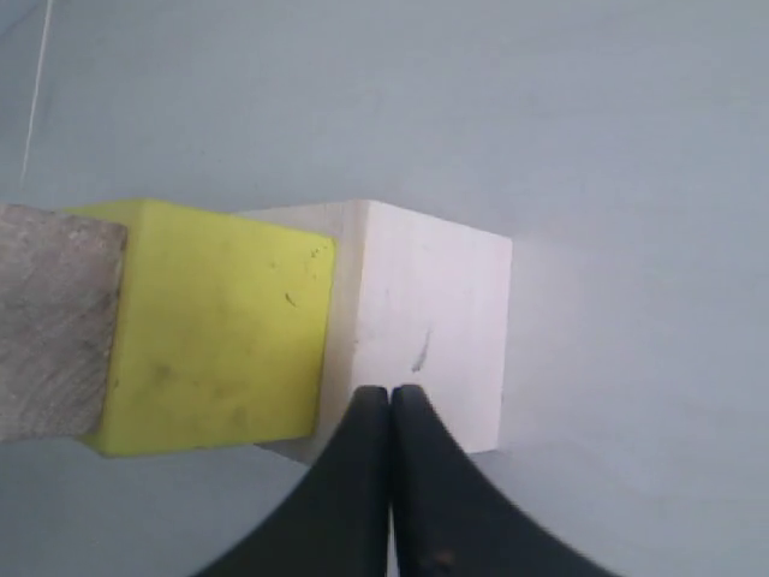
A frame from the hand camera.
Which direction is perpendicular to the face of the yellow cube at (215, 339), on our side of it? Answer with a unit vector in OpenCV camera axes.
[0.71, 0.01, -0.71]
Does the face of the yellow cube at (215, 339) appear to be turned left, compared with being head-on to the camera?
no
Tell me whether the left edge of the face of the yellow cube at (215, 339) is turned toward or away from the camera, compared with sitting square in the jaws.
toward
